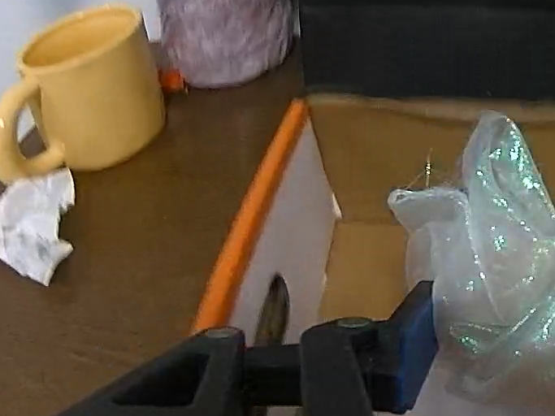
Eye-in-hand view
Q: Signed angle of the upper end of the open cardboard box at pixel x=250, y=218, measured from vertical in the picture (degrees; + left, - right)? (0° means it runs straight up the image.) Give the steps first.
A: Ends: upper x=303, y=99; lower x=205, y=340
Result: -22
